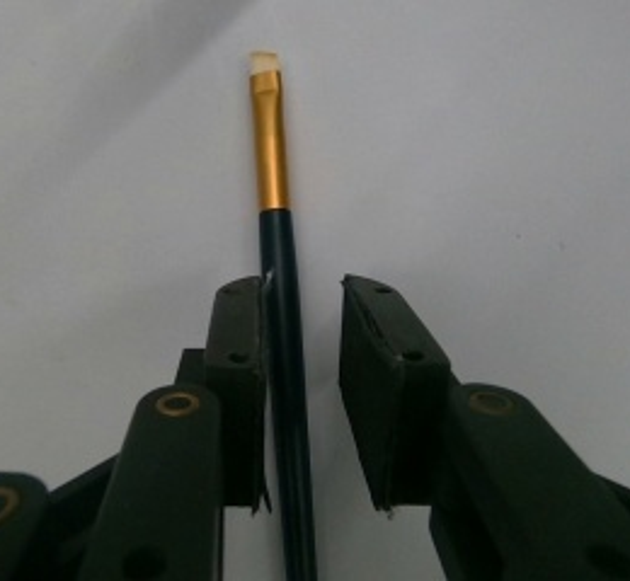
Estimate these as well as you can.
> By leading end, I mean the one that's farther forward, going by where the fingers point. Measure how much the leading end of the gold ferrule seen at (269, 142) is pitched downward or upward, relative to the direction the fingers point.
Up by 60°.
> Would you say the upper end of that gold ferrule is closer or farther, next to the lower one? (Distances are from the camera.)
Farther.
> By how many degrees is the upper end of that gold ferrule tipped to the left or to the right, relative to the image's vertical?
Left by 4°.
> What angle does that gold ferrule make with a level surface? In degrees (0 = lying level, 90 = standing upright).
1°.
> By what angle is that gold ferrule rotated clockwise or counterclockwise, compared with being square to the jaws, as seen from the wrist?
CCW by 4°.
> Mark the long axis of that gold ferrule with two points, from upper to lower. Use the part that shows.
(264, 72) and (274, 208)
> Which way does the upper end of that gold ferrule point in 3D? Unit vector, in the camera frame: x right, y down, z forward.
(-0.09, -0.98, 0.20)
